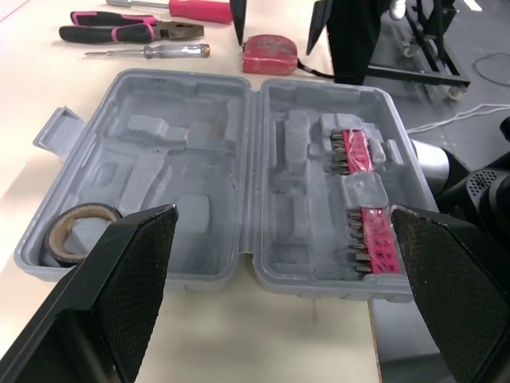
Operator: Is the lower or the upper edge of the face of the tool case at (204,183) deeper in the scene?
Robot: upper
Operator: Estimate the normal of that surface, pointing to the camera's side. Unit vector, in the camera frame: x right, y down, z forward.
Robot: (0.07, -0.63, -0.77)
